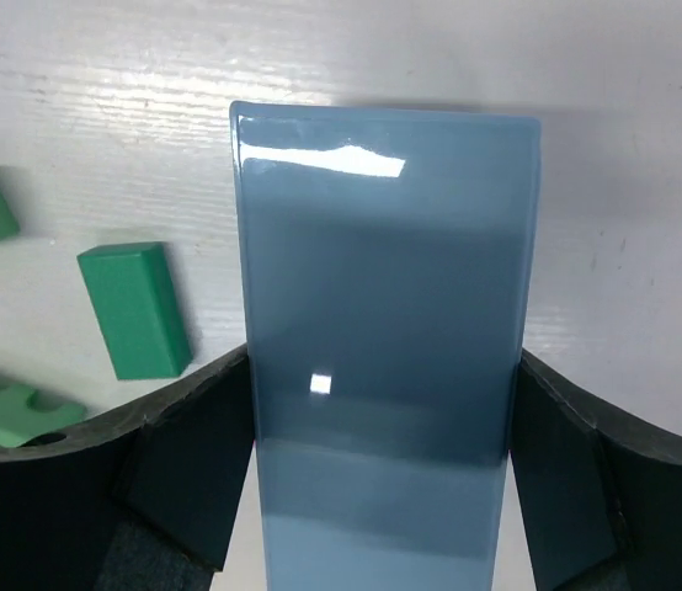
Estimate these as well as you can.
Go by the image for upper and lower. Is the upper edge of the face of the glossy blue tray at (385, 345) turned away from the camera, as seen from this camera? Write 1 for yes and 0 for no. 0
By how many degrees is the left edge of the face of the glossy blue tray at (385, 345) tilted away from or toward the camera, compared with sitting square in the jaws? 3° away
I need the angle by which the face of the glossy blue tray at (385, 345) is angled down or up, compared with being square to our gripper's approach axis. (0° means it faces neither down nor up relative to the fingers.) 33° up
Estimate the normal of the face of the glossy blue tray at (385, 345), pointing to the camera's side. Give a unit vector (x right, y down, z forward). [-0.18, 0.30, -0.94]
